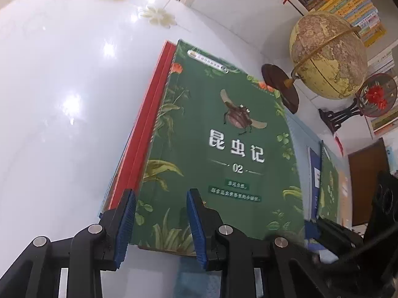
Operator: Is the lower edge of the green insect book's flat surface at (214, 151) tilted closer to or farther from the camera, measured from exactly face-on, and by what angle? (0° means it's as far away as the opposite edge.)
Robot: 24° closer
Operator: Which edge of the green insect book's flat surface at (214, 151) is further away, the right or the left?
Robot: right
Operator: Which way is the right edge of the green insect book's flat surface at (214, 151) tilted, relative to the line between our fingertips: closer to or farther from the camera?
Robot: farther
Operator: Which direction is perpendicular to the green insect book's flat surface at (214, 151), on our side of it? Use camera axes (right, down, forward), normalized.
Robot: [0.43, -0.36, -0.83]
